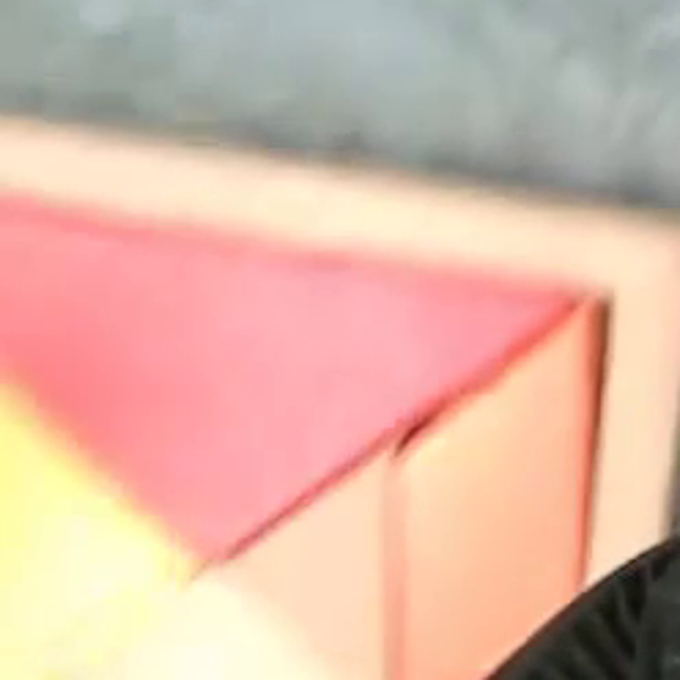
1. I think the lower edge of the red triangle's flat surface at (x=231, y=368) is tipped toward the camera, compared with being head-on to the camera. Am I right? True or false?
false
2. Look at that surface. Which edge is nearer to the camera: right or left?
right
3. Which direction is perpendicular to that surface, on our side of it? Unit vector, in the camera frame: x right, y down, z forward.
[-0.40, 0.30, -0.87]
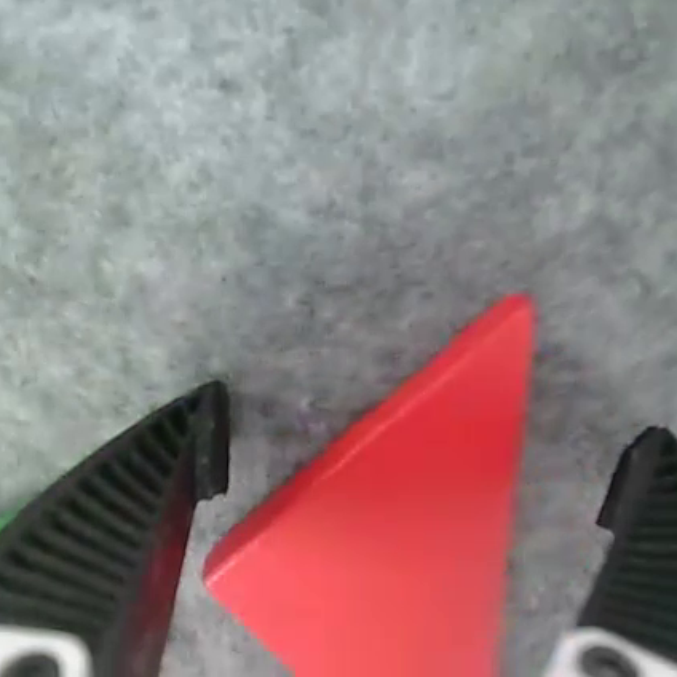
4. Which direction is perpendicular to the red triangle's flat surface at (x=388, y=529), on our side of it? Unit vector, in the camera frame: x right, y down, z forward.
[0.12, 0.31, -0.94]
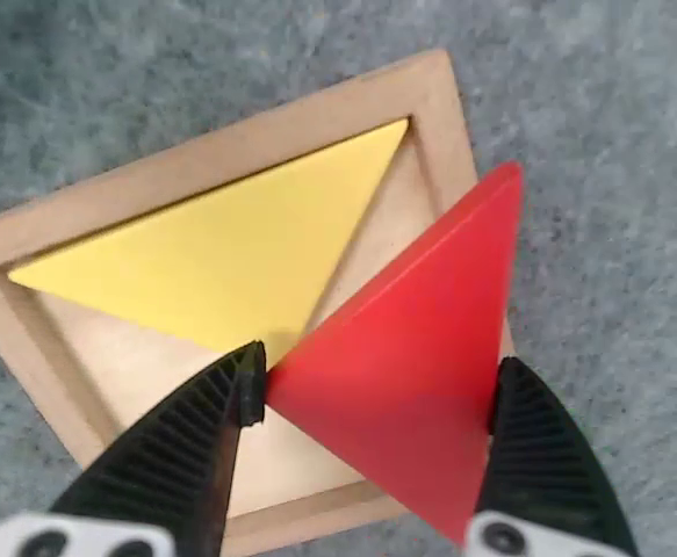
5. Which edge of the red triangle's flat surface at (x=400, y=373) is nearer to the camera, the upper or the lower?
upper
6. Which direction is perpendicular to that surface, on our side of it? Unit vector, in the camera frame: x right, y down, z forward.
[-0.05, 0.46, -0.88]
